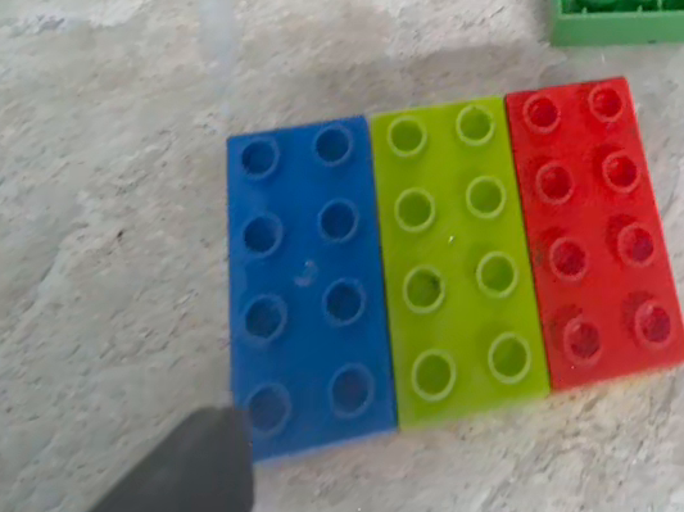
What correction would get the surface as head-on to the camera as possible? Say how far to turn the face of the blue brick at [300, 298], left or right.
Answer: turn it right by 7 degrees
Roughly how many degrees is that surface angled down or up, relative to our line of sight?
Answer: up by 11 degrees
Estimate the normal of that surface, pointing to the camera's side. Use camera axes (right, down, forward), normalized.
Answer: x=-0.09, y=-0.23, z=-0.97
